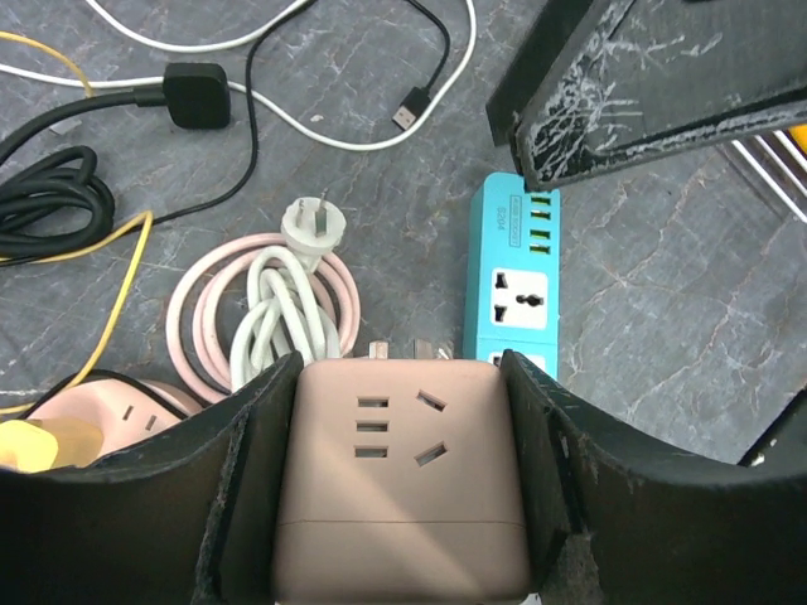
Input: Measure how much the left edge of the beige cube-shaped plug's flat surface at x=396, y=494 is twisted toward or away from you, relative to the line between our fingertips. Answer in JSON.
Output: {"direction": "toward", "degrees": 2}
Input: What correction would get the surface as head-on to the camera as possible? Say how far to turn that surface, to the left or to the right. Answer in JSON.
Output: {"turn": "none", "degrees": 0}
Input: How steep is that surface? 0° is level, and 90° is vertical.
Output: 29°.
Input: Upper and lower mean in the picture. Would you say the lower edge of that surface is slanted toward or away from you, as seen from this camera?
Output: Toward.
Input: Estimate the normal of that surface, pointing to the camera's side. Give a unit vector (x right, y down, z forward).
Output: (0.01, -0.63, -0.78)
